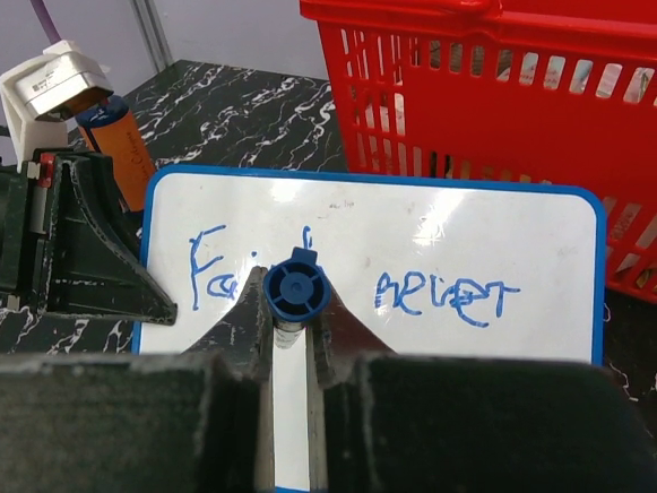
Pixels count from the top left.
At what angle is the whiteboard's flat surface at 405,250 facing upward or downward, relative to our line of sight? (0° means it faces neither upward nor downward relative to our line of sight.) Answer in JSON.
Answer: {"direction": "up", "degrees": 1}
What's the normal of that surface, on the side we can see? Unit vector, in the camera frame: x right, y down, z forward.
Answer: (-0.06, -0.03, -1.00)
